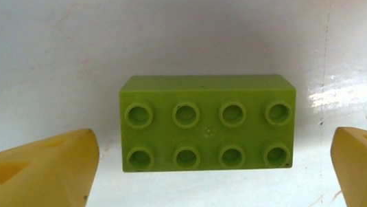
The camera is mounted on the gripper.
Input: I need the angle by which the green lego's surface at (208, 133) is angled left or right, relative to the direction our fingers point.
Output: 4° right.
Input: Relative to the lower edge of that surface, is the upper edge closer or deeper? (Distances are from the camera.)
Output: Closer.
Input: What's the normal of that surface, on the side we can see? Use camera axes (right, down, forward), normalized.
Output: [-0.05, 0.32, -0.95]
